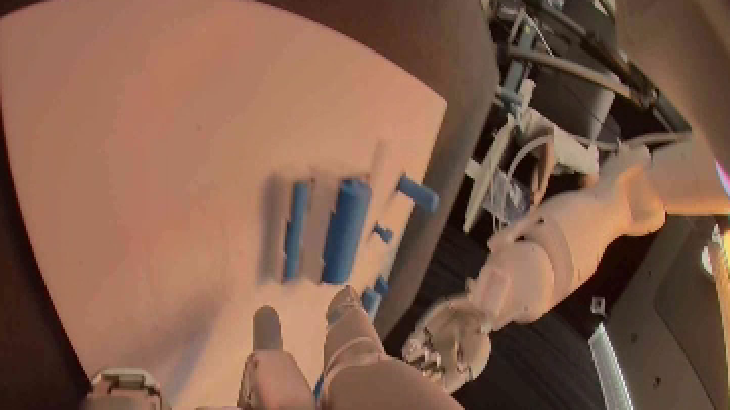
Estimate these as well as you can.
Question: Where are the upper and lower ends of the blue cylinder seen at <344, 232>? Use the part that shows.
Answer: <357, 178> and <332, 284>

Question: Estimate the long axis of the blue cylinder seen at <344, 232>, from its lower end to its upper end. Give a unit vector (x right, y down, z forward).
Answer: [0.29, -0.88, -0.37]

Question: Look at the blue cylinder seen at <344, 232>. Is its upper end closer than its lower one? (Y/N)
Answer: Y

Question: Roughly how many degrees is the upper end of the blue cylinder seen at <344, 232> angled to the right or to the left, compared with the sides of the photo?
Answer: Right by 13 degrees

